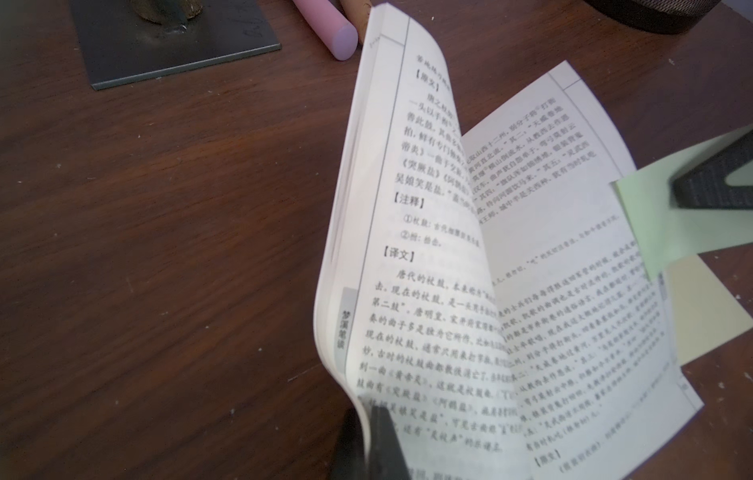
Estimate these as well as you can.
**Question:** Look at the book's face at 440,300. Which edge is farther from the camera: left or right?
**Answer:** right

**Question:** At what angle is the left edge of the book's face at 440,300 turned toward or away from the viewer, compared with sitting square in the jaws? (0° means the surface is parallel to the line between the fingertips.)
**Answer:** toward by 22°

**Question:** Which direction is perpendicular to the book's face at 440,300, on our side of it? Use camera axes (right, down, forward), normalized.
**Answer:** [0.41, -0.21, -0.89]

